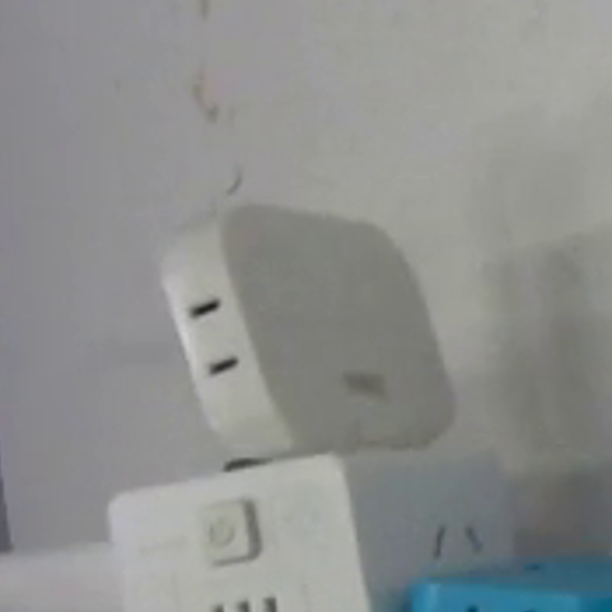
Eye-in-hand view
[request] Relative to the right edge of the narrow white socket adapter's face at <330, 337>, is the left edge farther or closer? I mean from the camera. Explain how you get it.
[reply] Normal (right, down, forward): x=0.68, y=-0.35, z=-0.65
Result: Closer
